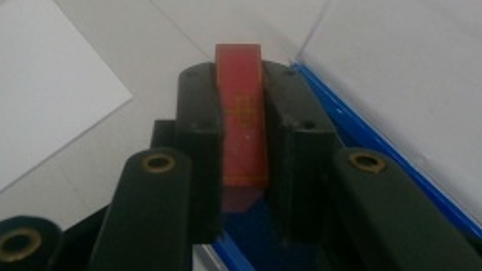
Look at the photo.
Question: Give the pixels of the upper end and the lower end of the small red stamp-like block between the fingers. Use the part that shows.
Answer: (236,43) and (250,210)

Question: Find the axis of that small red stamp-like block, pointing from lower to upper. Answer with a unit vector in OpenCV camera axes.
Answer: [-0.07, -0.91, 0.40]

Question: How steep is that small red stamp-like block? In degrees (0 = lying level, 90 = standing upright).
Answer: 0 degrees.

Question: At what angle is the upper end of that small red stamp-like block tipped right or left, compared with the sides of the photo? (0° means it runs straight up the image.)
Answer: Left by 5 degrees.

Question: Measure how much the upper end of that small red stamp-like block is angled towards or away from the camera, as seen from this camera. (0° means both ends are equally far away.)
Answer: Away by 26 degrees.

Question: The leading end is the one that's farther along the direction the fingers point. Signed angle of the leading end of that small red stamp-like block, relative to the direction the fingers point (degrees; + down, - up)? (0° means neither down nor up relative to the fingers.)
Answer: -40

